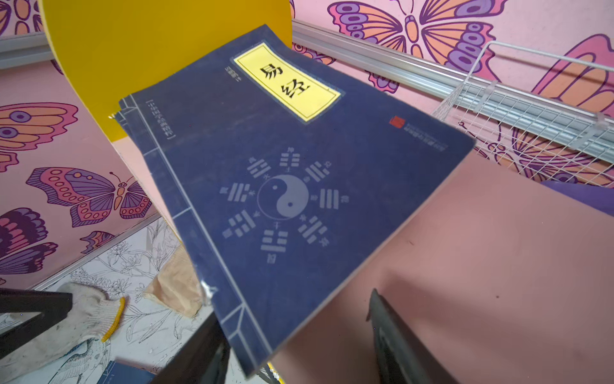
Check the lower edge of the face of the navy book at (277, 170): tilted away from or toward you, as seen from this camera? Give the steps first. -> Normal (right, down, forward): x=-0.04, y=-0.54, z=-0.84
Result: toward
